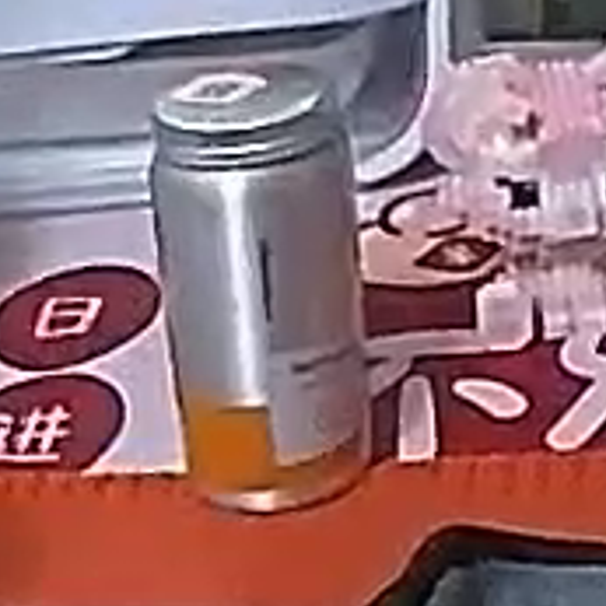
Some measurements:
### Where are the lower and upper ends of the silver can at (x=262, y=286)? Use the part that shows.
(x=281, y=509) and (x=247, y=64)

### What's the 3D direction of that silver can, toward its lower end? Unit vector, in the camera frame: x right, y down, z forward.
(0.08, 0.92, 0.38)

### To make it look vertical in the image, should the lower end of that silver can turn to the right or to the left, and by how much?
Turn it 4 degrees left

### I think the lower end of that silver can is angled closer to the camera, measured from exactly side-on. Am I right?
No

